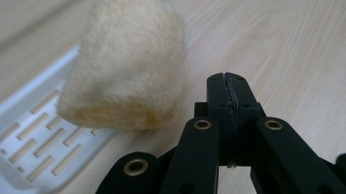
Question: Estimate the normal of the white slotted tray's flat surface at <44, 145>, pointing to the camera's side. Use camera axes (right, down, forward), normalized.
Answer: [-0.07, -0.34, -0.94]

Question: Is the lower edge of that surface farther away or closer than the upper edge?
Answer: Closer

